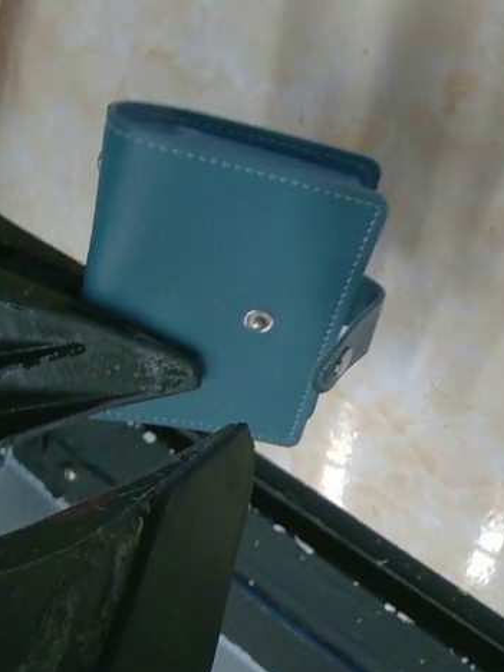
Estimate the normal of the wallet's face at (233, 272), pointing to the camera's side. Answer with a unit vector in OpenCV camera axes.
(-0.07, 0.59, -0.80)
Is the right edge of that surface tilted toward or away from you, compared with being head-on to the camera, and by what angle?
toward by 7 degrees
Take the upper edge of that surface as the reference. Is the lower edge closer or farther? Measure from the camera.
farther
